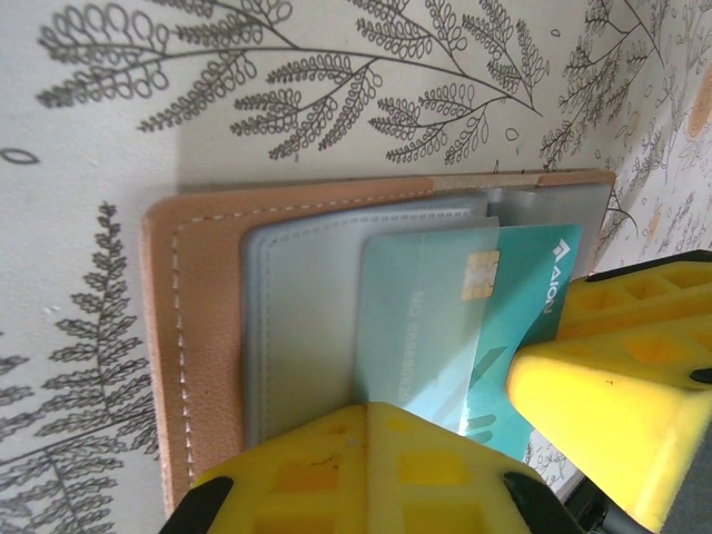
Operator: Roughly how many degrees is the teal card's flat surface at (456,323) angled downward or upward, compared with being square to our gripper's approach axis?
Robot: 1° up
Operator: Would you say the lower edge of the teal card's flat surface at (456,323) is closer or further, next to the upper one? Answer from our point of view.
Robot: further
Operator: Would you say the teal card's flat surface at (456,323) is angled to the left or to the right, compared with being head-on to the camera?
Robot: right
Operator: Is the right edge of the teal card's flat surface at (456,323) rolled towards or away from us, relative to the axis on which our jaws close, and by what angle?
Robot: 24° away
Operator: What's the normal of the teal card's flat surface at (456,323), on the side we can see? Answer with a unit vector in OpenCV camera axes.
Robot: x=0.40, y=0.37, z=-0.84
